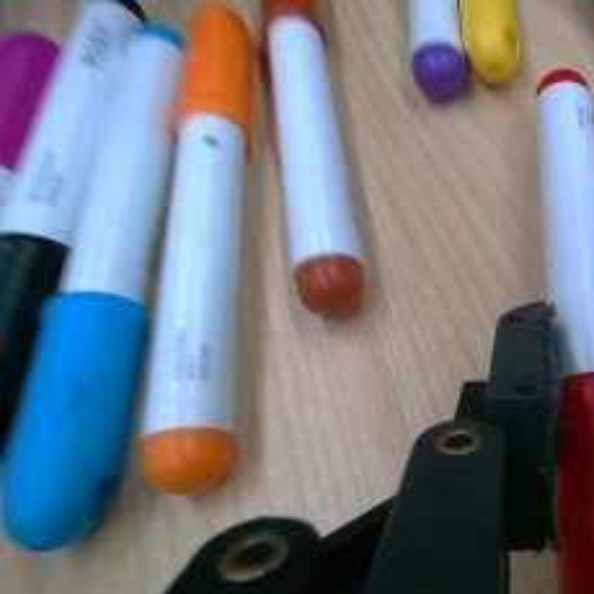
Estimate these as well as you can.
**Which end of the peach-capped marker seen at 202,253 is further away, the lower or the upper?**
Upper.

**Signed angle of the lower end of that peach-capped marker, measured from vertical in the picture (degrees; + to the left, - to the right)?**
4

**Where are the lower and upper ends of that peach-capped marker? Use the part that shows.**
184,493 and 221,5

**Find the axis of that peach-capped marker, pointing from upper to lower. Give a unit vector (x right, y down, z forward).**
[0.00, 0.88, -0.48]

